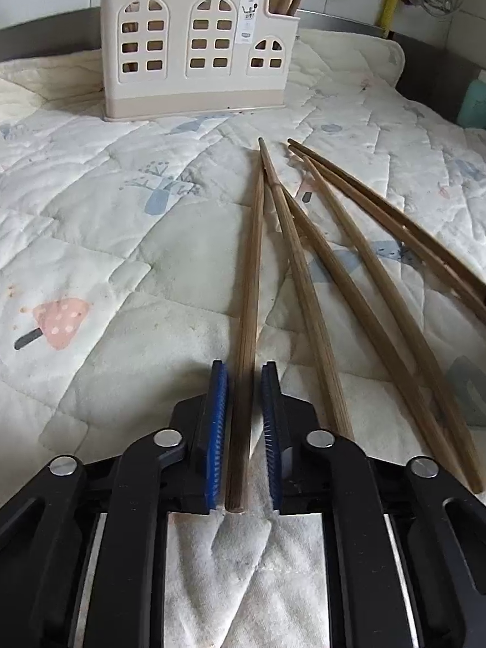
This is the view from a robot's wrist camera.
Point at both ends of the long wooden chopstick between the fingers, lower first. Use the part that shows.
(233, 512) and (260, 166)
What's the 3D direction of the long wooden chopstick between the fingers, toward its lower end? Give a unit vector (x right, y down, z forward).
[-0.07, 0.82, -0.57]
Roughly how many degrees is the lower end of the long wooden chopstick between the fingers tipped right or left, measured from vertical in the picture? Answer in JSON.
{"direction": "left", "degrees": 4}
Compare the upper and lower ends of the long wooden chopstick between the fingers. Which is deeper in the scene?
the upper end
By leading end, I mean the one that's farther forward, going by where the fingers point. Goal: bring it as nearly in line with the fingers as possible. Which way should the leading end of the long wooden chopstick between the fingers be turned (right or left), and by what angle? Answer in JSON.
{"turn": "left", "degrees": 5}
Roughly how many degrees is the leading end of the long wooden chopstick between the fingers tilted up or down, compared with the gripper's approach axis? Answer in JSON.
{"direction": "up", "degrees": 34}
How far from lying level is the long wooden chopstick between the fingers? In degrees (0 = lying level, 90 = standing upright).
1°
